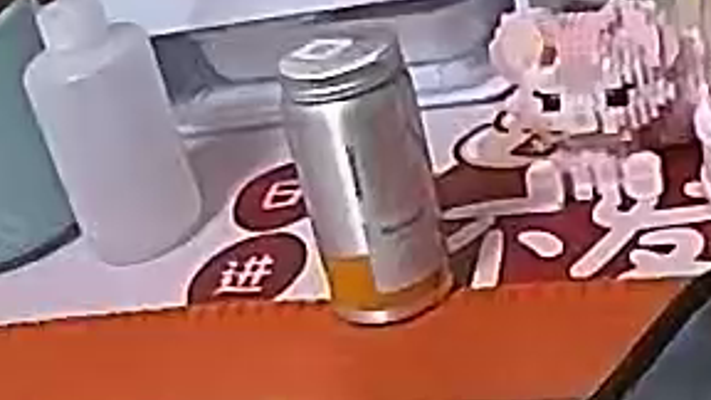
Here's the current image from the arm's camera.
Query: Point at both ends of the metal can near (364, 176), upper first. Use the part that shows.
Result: (332, 33) and (397, 320)
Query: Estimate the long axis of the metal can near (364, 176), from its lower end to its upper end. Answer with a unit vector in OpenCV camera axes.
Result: x=-0.22, y=-0.90, z=-0.36
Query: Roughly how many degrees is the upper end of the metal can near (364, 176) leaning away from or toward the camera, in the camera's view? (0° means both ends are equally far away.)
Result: 21 deg toward
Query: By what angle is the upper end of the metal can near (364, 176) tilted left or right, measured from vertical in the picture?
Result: 13 deg left
